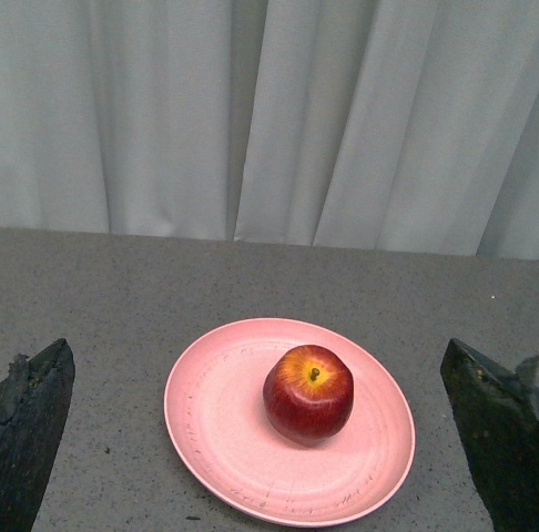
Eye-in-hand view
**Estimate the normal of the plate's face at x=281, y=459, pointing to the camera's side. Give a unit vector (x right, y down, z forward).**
[0.11, -0.82, -0.57]

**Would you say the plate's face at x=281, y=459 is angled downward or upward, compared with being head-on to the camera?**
up

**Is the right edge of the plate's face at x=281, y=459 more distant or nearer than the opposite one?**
more distant

